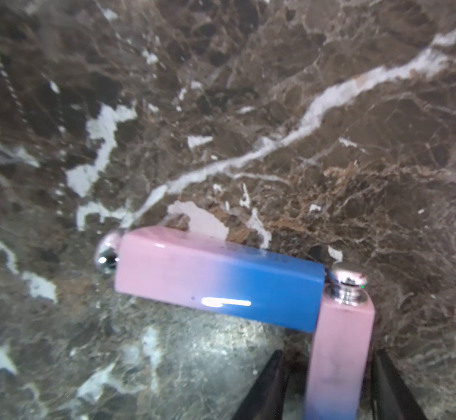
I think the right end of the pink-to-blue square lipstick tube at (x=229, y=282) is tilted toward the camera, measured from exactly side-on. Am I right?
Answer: yes
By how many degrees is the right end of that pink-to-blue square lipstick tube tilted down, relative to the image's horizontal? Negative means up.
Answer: 14
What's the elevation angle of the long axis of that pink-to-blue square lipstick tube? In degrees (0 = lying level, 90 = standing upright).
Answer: 1°
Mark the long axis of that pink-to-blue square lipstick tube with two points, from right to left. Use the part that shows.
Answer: (x=320, y=304) and (x=113, y=254)
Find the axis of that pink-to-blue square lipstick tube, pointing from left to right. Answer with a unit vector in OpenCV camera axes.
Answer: (0.92, 0.24, -0.33)
